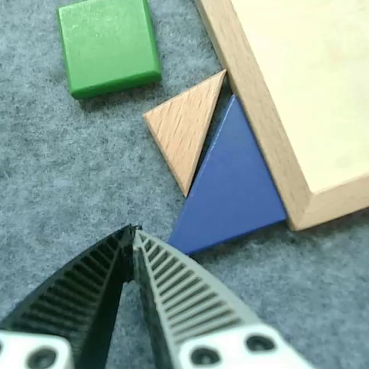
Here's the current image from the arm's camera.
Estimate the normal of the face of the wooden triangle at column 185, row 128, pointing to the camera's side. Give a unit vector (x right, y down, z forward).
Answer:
[-0.01, -0.09, -1.00]
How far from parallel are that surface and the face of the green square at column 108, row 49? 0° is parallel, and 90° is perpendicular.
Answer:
2 degrees
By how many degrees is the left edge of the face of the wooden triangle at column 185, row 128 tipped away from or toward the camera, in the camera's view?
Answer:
1 degree away from the camera
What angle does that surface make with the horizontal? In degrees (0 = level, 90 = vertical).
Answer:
1 degree
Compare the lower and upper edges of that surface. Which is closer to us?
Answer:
The lower edge
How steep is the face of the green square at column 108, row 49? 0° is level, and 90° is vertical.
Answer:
0 degrees
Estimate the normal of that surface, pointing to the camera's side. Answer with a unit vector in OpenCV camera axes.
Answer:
[0.00, -0.06, -1.00]
